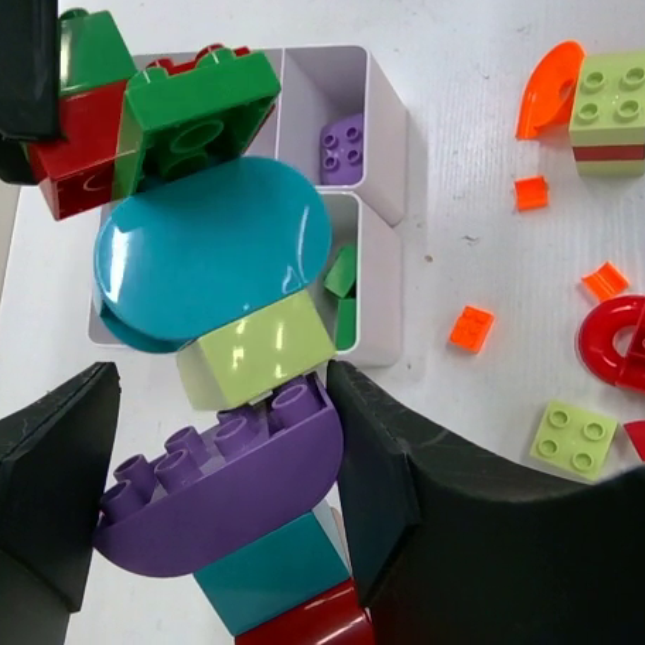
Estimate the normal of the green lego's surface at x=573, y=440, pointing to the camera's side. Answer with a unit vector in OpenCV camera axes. x=-0.47, y=-0.20, z=-0.86
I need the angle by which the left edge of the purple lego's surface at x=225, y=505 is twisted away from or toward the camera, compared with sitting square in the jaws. Toward by 5 degrees
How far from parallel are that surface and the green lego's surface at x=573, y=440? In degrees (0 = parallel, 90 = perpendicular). 47 degrees
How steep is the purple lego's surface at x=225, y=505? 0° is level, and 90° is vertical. 44 degrees
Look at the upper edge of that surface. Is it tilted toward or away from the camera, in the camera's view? Toward
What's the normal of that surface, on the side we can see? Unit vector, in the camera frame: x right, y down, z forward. x=0.23, y=0.15, z=-0.96
